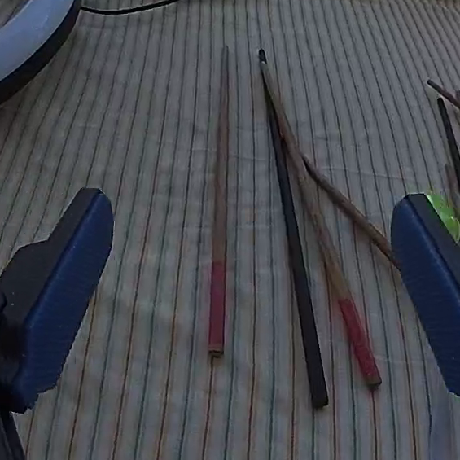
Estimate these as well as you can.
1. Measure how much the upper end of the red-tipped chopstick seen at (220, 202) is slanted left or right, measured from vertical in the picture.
Right by 2 degrees
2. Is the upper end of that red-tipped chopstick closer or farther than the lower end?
Farther
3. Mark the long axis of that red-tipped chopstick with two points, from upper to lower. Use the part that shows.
(226, 46) and (215, 357)
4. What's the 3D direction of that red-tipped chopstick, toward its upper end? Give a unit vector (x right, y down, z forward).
[0.02, -0.85, 0.52]
